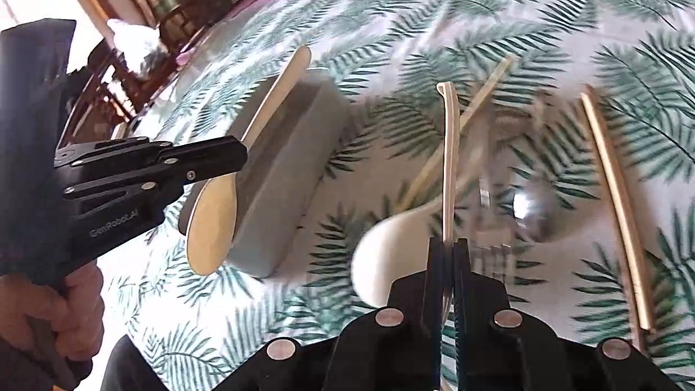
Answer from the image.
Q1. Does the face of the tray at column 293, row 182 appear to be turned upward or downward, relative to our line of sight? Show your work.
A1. Normal (right, down, forward): [0.80, 0.12, -0.59]
Result: Down

